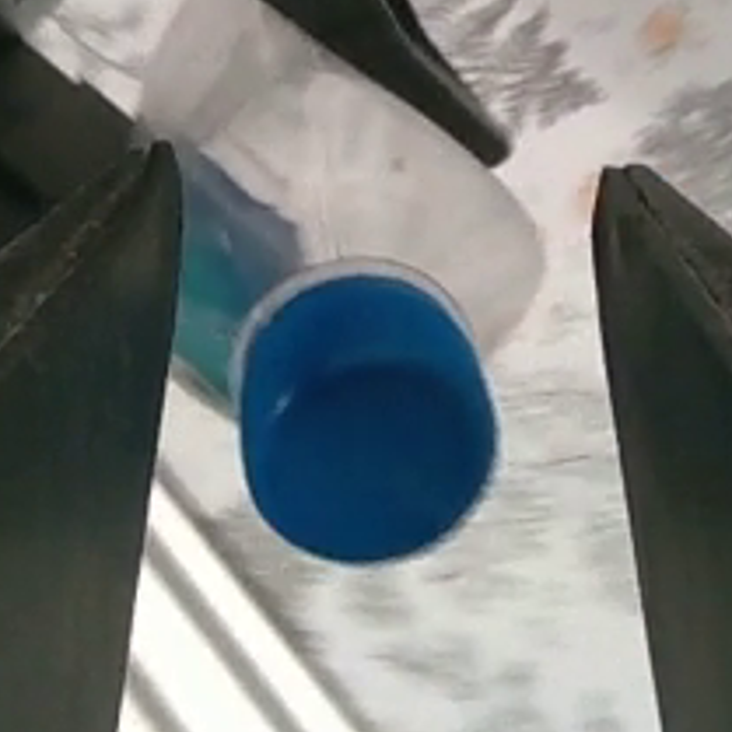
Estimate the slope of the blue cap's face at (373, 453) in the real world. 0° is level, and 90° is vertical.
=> 34°.
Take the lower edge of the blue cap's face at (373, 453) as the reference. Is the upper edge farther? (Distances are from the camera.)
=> No.
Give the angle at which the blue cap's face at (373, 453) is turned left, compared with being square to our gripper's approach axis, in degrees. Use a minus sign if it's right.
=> -1
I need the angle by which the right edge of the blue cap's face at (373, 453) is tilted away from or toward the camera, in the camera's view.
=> 0°.
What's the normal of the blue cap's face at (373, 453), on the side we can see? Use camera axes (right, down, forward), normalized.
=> [-0.01, 0.40, -0.92]
